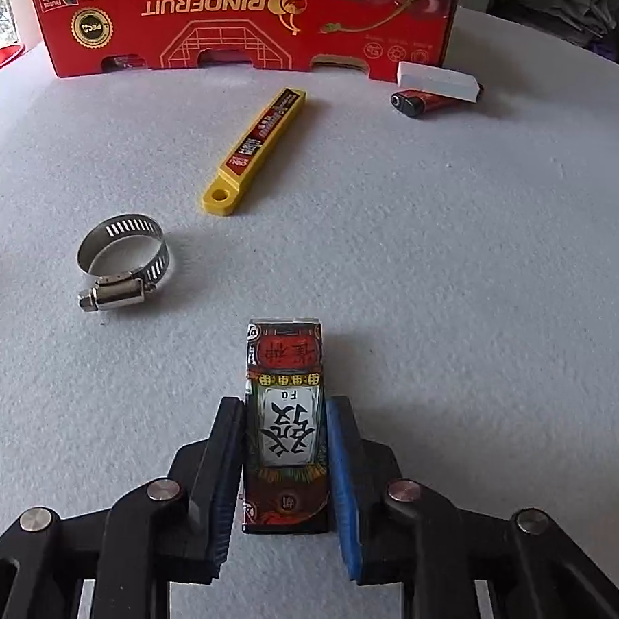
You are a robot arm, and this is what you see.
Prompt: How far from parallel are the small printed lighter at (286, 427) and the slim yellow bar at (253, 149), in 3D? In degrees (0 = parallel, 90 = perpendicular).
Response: 21 deg.

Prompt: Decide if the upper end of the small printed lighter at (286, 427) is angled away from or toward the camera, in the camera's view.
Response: Away from the camera.

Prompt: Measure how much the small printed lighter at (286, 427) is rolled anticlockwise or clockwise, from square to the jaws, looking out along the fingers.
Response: 1 deg anticlockwise.

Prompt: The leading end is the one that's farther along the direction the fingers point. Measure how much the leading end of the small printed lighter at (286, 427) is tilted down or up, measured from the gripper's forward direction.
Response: 47 deg up.

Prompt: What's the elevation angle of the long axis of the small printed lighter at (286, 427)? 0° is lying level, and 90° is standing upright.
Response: 4 deg.

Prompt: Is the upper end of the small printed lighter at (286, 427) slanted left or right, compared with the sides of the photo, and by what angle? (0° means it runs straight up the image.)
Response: 0 deg.

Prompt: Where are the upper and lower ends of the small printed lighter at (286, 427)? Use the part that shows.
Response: (285, 319) and (287, 533)

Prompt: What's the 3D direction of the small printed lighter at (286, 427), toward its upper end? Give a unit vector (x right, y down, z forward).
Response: (-0.03, -0.89, 0.46)

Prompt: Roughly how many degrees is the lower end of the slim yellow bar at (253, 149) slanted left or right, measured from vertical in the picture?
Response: 35 deg left.

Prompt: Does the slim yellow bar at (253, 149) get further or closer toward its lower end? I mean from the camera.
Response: Closer.

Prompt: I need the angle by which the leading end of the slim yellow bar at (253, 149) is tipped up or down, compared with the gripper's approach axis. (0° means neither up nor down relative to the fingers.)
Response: 44 deg up.

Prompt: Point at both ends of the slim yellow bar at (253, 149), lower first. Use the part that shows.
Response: (209, 213) and (298, 87)

